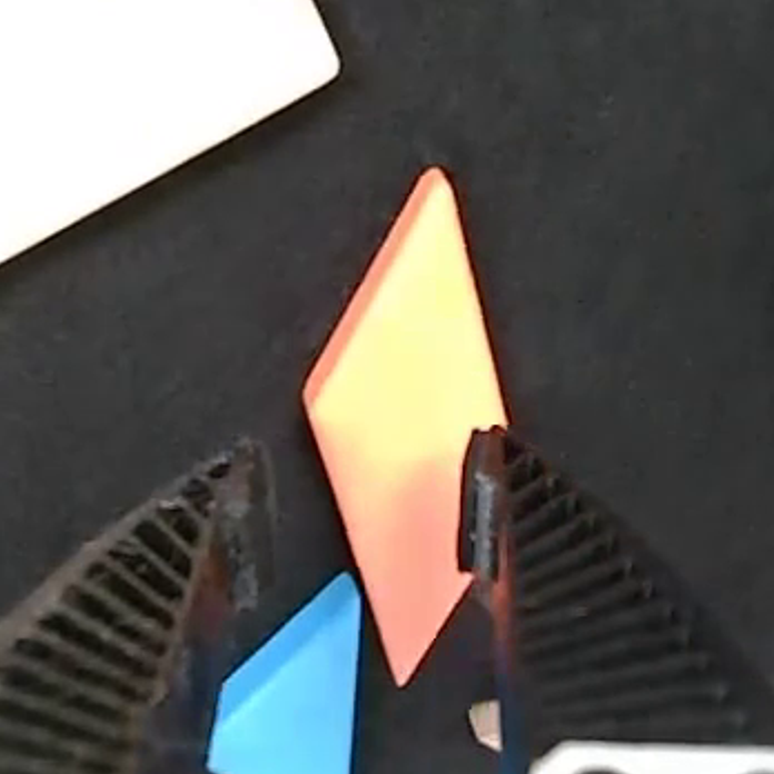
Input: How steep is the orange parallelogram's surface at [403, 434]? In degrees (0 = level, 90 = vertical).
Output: 0°
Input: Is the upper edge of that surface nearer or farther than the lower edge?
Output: nearer
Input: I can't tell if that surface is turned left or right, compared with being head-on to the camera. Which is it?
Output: right
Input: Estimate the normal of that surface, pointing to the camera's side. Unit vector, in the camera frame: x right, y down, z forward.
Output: [0.20, 0.40, -0.90]
